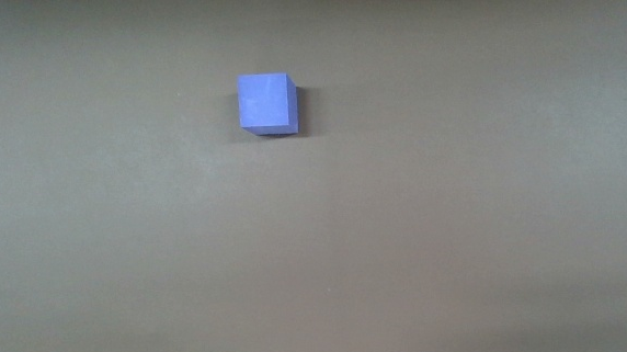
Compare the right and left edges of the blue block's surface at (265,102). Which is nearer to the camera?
right
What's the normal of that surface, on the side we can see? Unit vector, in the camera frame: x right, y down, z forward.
[-0.16, -0.03, -0.99]
